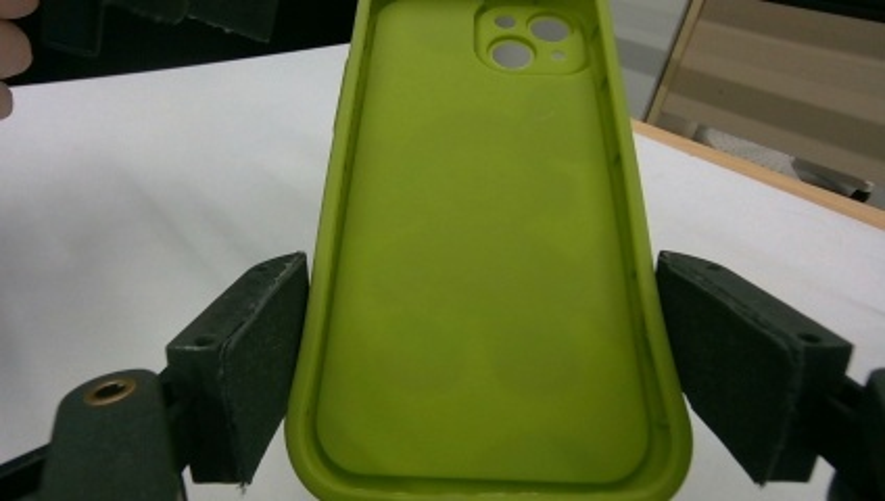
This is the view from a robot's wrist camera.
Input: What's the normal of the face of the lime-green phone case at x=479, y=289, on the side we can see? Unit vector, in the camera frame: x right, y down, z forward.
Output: [0.00, -0.40, -0.92]
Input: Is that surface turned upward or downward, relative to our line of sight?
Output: Upward.
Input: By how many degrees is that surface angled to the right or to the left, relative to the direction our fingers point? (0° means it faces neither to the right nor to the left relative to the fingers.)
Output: 1° to the left.
